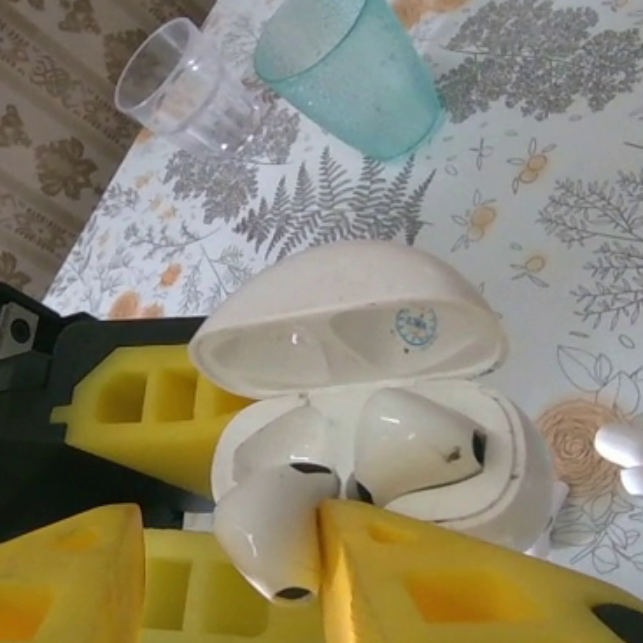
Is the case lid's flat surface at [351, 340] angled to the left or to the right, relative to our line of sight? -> left
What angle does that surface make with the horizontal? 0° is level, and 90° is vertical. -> 72°
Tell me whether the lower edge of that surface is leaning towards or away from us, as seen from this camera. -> away
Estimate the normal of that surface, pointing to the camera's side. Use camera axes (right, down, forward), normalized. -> [-0.18, 0.71, -0.68]
